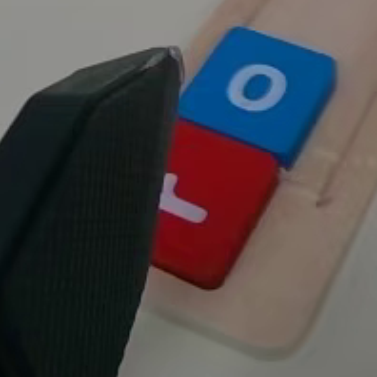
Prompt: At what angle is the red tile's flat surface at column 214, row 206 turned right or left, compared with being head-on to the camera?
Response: Left by 8 degrees

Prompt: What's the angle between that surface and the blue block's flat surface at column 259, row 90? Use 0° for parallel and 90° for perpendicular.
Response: 3 degrees

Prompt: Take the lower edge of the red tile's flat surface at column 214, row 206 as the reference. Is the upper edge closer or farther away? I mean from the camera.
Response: Farther away

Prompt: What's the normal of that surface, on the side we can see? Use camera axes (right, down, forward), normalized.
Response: x=-0.16, y=-0.45, z=-0.88

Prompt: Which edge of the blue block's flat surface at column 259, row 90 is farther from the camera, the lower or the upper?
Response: Upper

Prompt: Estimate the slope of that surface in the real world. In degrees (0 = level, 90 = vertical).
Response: 1 degree

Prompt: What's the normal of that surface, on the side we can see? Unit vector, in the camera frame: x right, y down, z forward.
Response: x=-0.16, y=-0.50, z=-0.85

